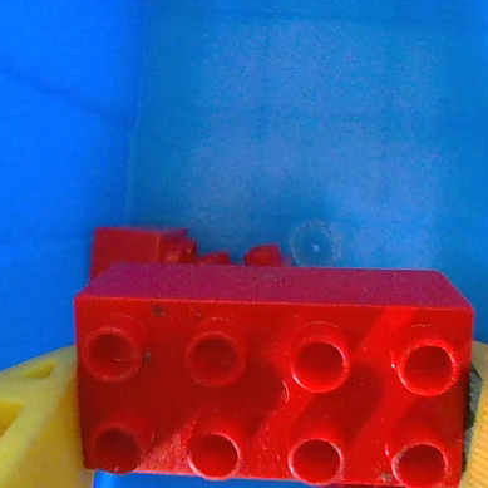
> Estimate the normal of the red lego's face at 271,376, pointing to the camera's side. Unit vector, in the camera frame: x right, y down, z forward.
[-0.09, 0.22, -0.97]
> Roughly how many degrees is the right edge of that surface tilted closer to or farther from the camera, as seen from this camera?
closer by 3°
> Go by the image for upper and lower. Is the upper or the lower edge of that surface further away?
lower
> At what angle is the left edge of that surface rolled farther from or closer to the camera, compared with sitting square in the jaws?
farther by 2°
